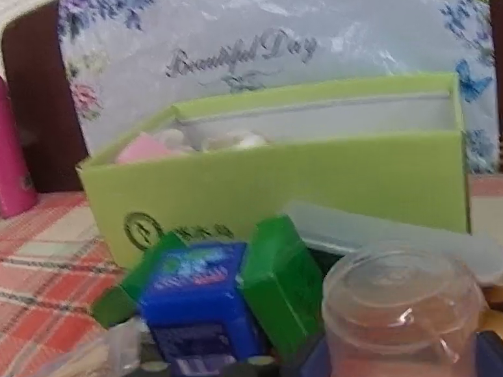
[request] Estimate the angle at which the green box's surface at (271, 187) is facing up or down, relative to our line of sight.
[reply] Down by 25 degrees.
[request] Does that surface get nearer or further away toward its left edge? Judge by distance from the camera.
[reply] Further away.
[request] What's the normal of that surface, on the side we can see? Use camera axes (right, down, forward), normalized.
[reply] (-0.36, 0.40, -0.84)
